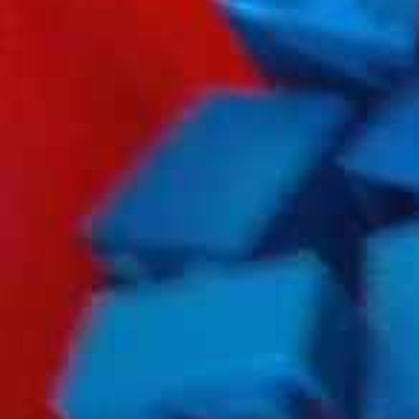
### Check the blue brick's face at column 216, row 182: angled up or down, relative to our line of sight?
up

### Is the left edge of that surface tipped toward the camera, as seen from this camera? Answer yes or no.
no

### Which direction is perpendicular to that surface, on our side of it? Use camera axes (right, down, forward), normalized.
[-0.44, -0.67, -0.60]

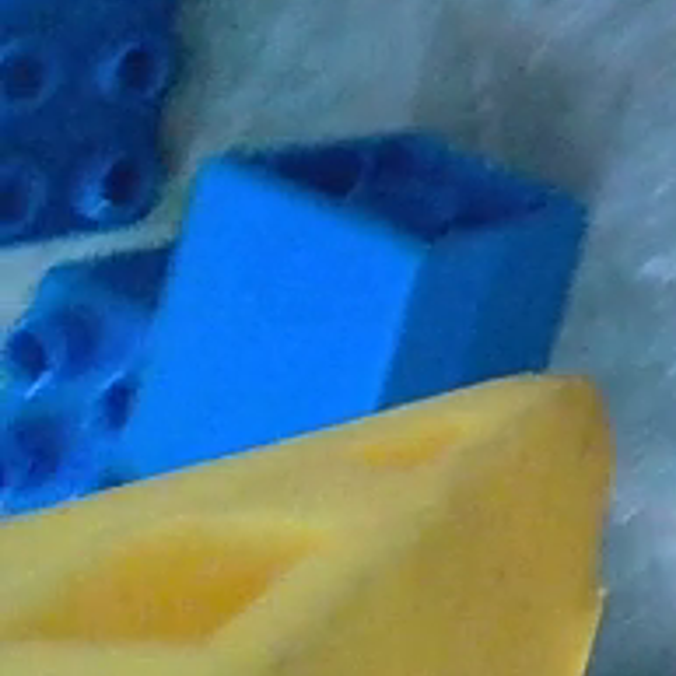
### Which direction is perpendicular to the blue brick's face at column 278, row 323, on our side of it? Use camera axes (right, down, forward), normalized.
[-0.69, 0.19, -0.70]

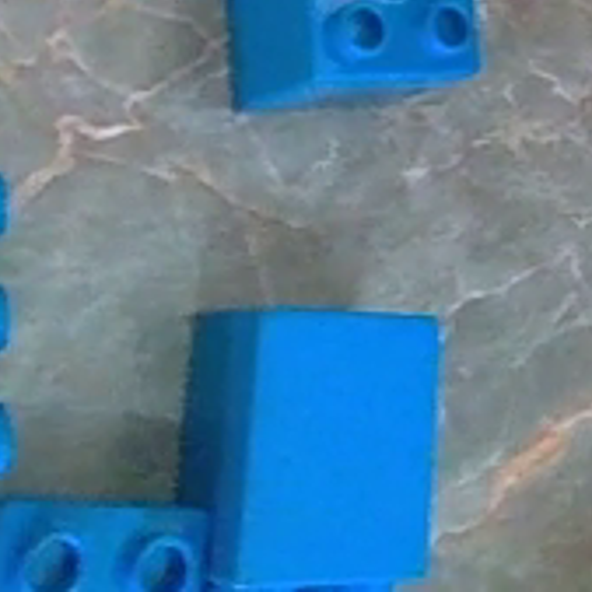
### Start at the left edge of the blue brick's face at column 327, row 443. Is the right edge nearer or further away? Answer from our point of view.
further away

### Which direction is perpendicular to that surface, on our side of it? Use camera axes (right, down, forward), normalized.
[0.37, 0.00, -0.93]

